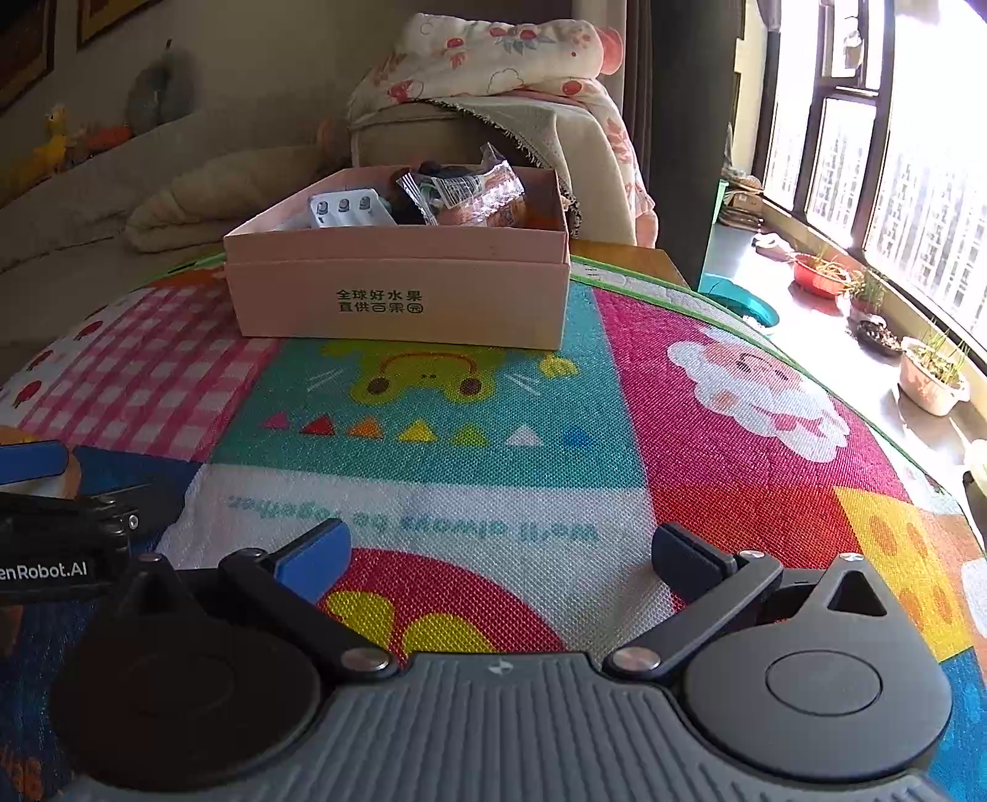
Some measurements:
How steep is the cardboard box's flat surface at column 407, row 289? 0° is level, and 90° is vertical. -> 90 deg
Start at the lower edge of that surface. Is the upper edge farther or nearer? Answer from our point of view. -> nearer
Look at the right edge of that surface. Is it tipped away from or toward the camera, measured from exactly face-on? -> toward the camera
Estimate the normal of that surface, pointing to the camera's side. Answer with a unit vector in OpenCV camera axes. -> [-0.09, 0.61, -0.78]
